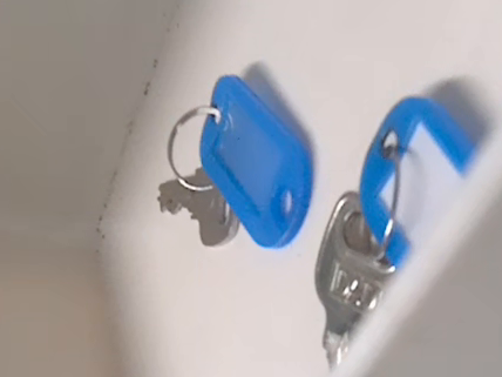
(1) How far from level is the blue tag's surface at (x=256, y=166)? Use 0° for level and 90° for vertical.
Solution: 5 degrees
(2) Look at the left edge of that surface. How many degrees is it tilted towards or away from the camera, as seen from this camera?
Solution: away by 58 degrees
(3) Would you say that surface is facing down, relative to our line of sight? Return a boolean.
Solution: false
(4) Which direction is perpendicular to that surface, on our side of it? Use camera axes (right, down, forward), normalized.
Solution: x=-0.84, y=-0.12, z=-0.53
